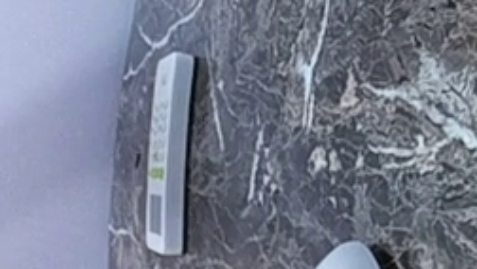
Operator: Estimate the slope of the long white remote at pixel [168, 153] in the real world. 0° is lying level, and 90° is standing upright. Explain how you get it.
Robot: Ends: upper [178, 53]; lower [164, 253]
Axis, lower to upper (right, down, forward): x=0.08, y=-0.99, z=0.08
Up: x=-0.93, y=-0.10, z=-0.36
Result: 0°
